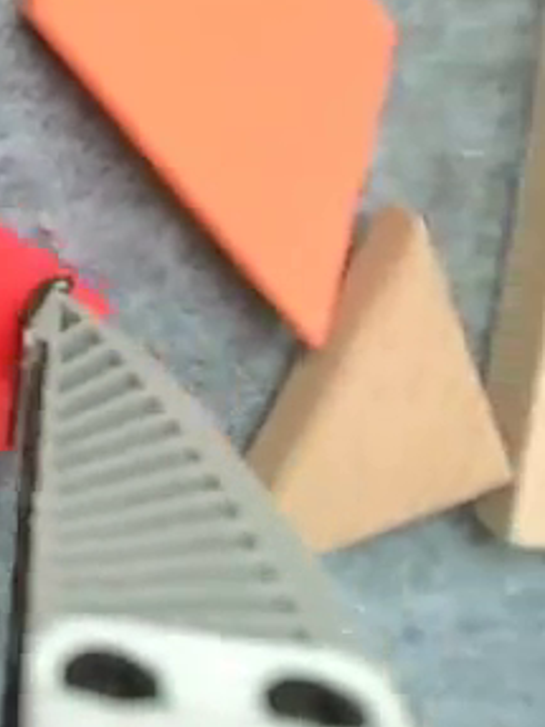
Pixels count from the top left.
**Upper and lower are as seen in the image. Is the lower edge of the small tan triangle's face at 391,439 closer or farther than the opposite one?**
farther

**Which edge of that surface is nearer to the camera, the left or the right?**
the left edge

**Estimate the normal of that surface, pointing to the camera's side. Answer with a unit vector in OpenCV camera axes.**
[0.42, 0.42, -0.80]

